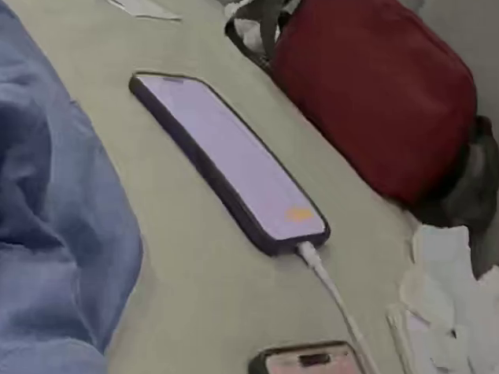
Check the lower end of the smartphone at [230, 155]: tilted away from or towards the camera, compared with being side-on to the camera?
Towards the camera

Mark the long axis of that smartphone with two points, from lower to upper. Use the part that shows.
[310, 254] and [140, 66]

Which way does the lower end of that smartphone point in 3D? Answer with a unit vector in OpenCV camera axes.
x=0.62, y=0.69, z=-0.37

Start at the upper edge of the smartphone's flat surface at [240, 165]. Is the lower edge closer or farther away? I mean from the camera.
Closer

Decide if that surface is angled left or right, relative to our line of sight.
Right

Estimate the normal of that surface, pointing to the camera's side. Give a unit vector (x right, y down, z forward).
x=0.53, y=-0.72, z=-0.45

